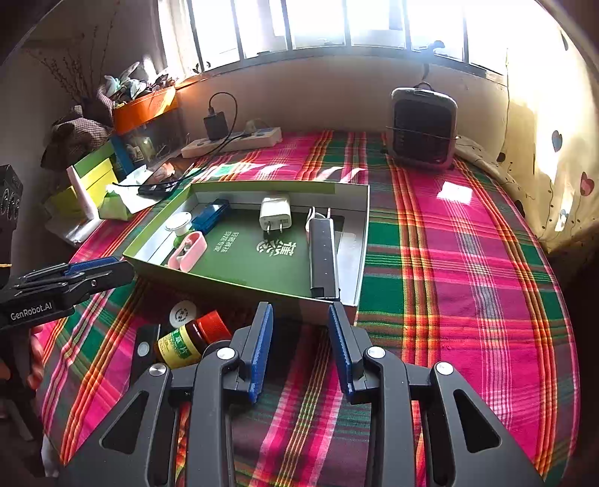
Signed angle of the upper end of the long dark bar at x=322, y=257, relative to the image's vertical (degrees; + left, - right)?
4
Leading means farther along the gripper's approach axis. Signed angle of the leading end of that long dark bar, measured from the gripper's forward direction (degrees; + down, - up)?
-45
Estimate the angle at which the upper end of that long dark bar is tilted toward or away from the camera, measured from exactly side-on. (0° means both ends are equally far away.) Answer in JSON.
{"direction": "away", "degrees": 29}
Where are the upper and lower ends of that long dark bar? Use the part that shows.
x=319, y=213 and x=325, y=301
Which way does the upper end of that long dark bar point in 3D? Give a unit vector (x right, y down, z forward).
(-0.01, -0.85, 0.52)
